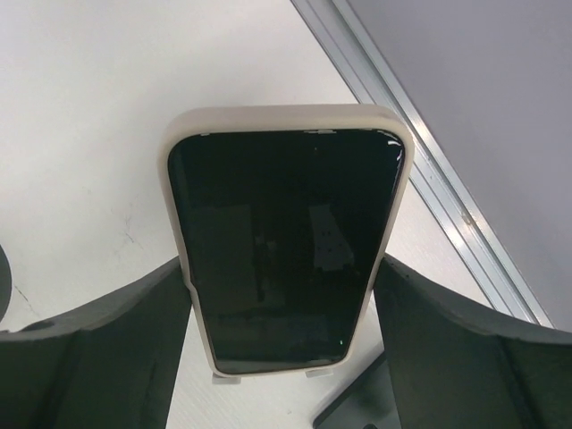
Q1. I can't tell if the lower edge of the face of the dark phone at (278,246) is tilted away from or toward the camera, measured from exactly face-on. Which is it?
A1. Away.

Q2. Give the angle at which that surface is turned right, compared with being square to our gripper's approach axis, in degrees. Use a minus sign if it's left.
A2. 6

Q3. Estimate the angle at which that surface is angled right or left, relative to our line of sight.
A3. 7 degrees right.

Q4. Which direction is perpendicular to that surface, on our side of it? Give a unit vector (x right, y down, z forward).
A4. (0.10, 0.65, -0.75)

